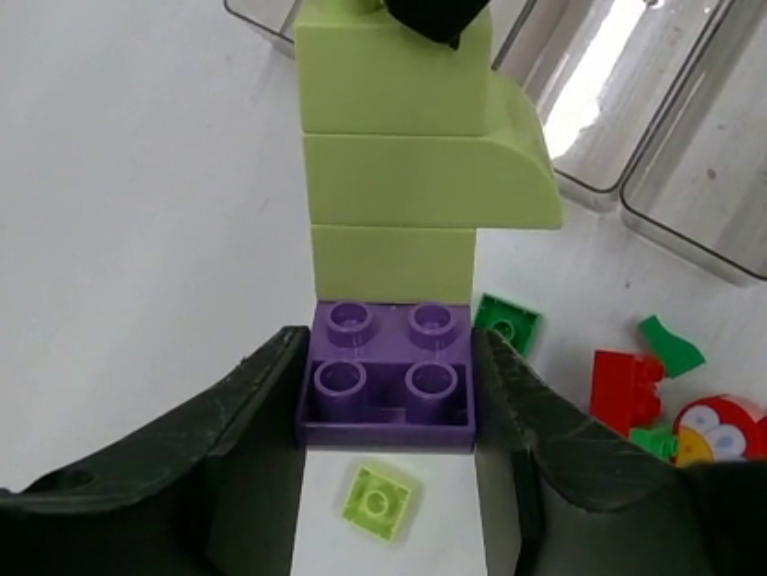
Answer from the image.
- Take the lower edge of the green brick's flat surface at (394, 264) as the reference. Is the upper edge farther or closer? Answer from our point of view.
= Closer
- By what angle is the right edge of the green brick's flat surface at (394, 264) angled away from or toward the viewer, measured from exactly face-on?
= 6° toward
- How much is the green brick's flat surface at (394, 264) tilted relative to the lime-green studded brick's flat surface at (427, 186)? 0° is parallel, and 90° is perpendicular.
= 2°
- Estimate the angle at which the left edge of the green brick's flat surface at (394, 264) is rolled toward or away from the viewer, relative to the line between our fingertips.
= 3° away
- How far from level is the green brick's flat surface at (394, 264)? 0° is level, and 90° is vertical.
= 42°
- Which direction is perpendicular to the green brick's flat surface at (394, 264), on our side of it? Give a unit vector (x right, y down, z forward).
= [-0.09, 0.61, -0.79]
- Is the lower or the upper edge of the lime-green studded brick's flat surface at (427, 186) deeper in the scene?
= Lower
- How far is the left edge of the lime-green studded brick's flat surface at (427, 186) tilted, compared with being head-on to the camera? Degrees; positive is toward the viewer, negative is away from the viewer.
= -2
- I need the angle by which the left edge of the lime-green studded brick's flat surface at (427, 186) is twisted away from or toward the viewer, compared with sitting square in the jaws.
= 3° away
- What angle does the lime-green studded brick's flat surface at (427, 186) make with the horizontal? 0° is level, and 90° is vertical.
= 44°
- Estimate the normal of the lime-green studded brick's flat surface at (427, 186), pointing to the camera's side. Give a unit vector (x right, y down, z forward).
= [-0.08, 0.63, -0.77]
